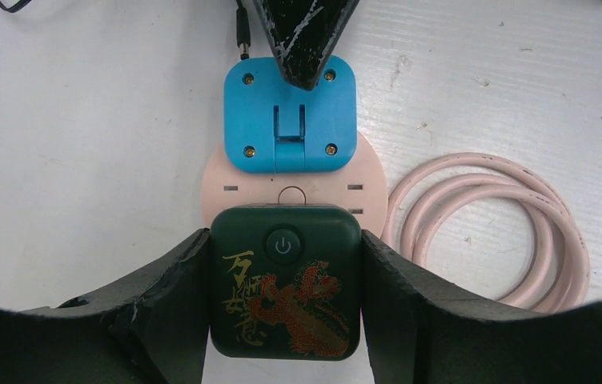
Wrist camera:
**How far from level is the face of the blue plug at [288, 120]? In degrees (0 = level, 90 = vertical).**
4°

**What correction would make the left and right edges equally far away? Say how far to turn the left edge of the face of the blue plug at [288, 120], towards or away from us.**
turn it towards us by 6°

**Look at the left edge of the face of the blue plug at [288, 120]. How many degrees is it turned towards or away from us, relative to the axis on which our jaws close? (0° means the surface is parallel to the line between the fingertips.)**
away from us by 5°

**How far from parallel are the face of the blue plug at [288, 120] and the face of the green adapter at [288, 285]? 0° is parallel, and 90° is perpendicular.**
2°

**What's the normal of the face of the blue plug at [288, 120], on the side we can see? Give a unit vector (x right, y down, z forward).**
(-0.07, -0.03, -1.00)

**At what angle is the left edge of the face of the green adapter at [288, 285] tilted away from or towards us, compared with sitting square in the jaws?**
away from us by 4°

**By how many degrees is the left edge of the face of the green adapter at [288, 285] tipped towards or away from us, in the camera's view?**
away from us by 5°

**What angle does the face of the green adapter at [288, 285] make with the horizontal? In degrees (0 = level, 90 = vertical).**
4°

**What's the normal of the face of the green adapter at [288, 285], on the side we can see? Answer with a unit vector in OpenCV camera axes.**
(-0.05, -0.05, -1.00)

